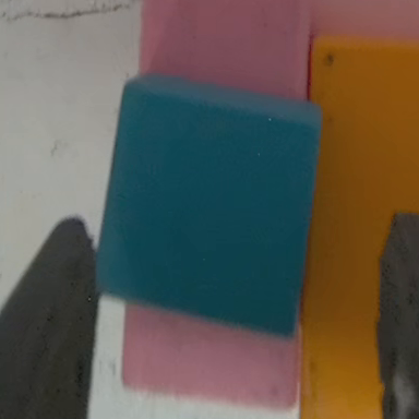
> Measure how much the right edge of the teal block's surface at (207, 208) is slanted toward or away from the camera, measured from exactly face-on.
Toward by 5 deg.
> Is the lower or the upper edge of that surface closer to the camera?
Upper.
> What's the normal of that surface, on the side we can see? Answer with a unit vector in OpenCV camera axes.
(-0.08, 0.24, -0.97)
